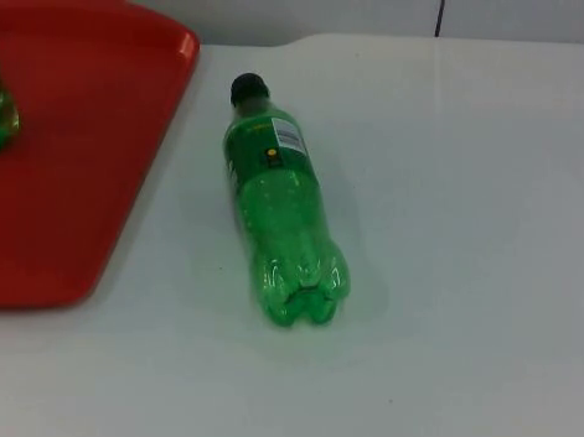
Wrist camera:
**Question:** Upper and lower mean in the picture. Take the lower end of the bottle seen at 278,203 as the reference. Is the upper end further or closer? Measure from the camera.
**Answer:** further

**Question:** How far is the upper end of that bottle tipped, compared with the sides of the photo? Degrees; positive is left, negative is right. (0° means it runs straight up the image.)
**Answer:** 15

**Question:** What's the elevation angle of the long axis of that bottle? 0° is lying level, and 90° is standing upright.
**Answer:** 6 degrees

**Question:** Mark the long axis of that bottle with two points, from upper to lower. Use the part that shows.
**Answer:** 244,74 and 311,325

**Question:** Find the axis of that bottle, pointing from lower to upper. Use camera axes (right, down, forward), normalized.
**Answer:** (-0.21, -0.75, 0.63)

